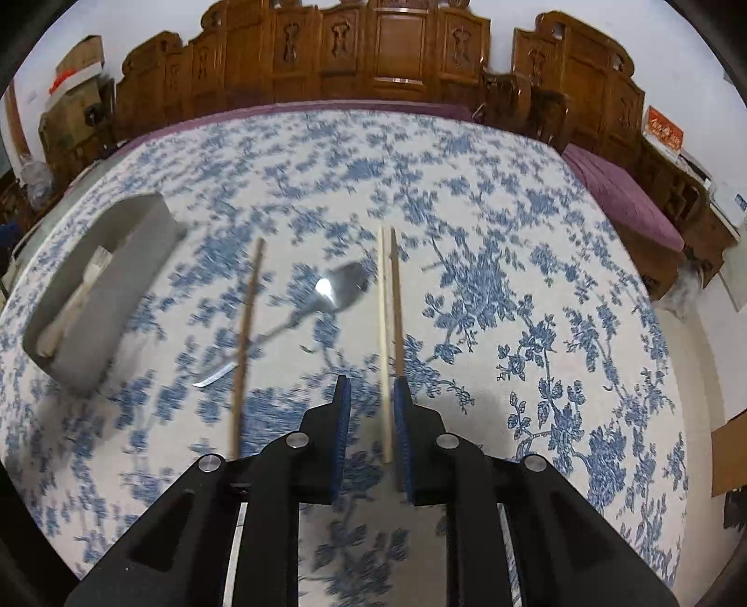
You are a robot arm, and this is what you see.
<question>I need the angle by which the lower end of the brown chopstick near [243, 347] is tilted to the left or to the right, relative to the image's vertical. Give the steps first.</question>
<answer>Ends: lower [236, 458]; upper [262, 237]
Result: to the left by 7°</answer>
